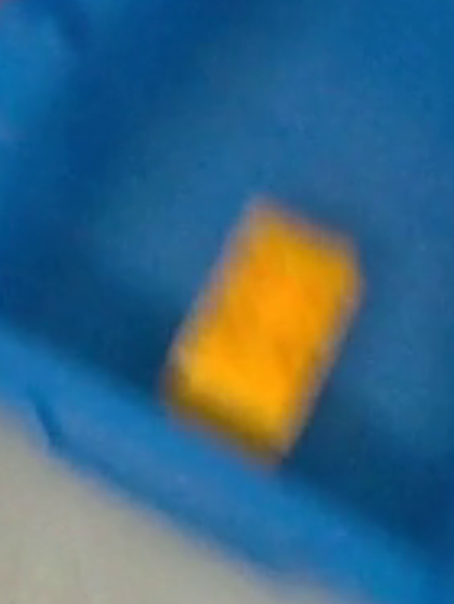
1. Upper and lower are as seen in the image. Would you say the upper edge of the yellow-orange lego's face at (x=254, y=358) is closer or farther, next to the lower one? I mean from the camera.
farther
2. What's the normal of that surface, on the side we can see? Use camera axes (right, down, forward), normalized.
[0.08, -0.36, -0.93]
